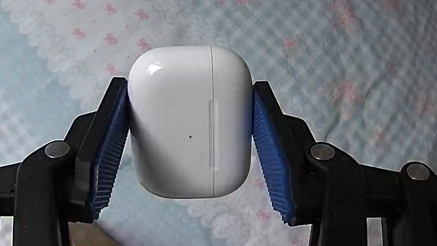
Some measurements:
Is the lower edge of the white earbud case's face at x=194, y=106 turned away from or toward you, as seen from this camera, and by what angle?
0 degrees.

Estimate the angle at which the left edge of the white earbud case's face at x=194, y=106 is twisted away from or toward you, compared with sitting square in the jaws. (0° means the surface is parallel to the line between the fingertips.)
2 degrees toward me.

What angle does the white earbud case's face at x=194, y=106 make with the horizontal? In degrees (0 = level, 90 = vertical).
7 degrees.

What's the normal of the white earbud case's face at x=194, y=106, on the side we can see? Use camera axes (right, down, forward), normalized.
[0.13, 0.05, -0.99]

